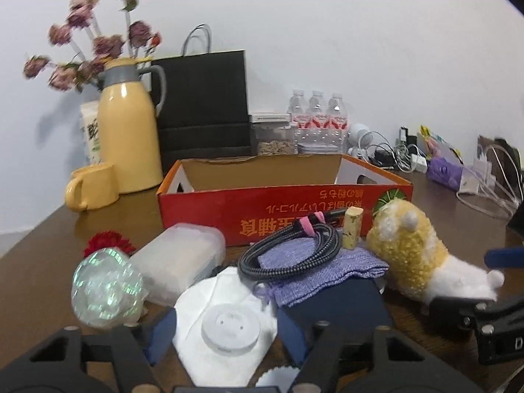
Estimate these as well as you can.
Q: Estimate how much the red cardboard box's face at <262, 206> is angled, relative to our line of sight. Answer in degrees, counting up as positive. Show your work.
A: Normal (right, down, forward): (0.22, 0.34, -0.91)
Result: -22
